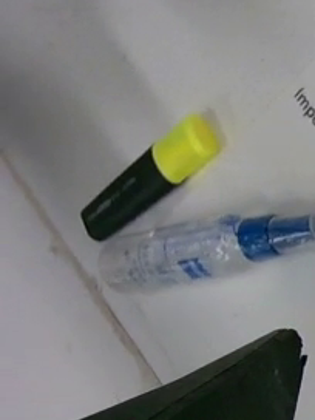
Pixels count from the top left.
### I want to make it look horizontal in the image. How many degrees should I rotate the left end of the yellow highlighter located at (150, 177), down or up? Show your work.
Ends: left (84, 231); right (212, 128)
Result: turn it 39° up

